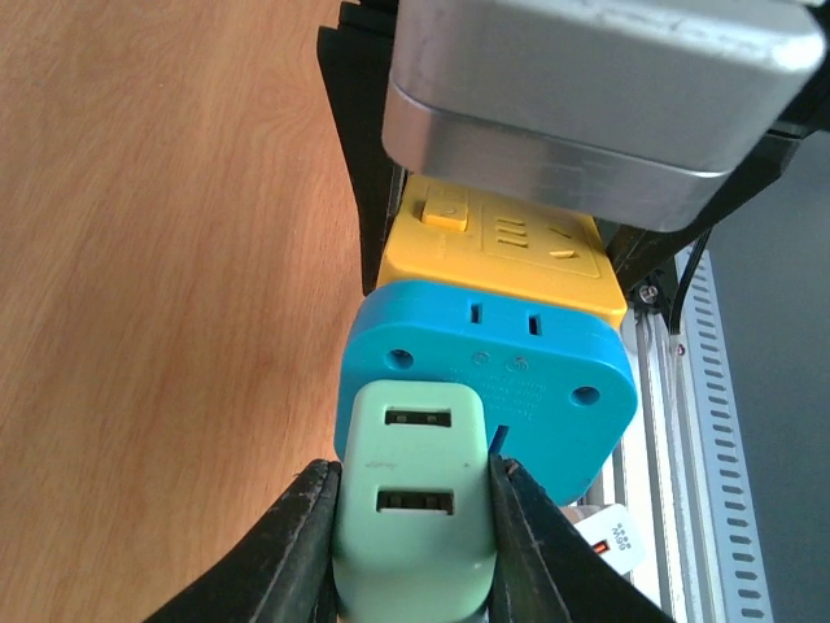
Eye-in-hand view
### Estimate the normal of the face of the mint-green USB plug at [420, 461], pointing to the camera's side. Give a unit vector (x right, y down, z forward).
(0.05, -0.76, -0.65)

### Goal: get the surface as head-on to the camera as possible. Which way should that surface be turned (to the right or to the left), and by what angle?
turn it left by 4°

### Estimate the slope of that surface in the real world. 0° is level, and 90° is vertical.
31°

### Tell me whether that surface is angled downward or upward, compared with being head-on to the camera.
up

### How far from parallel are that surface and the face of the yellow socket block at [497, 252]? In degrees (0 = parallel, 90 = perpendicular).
7°

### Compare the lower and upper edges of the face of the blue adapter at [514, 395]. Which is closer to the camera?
upper

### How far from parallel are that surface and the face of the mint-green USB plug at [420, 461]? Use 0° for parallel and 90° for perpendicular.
84°

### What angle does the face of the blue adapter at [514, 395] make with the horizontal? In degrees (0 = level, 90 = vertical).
62°

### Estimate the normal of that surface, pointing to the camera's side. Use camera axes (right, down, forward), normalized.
(-0.11, 0.56, -0.82)

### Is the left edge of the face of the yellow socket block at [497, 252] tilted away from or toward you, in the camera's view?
toward

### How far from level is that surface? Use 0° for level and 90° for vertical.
27°

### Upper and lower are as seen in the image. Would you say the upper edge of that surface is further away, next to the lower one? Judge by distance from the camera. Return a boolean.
true

